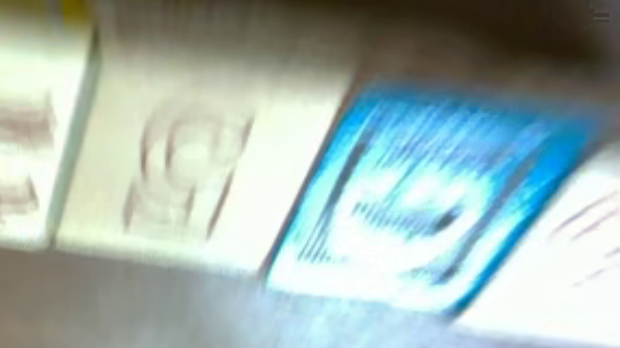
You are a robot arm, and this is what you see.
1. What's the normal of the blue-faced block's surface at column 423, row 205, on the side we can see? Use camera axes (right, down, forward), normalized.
(0.32, 0.52, -0.79)
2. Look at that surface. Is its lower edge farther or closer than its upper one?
farther
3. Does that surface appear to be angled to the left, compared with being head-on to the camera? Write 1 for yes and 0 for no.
0
